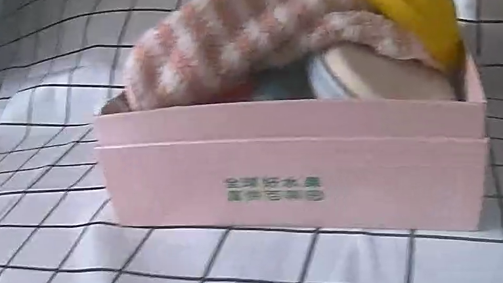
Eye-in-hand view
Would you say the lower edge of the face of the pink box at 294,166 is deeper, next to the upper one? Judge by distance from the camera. yes
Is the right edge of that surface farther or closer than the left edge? closer
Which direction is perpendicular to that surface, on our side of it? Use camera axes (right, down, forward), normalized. [-0.26, 0.37, -0.89]
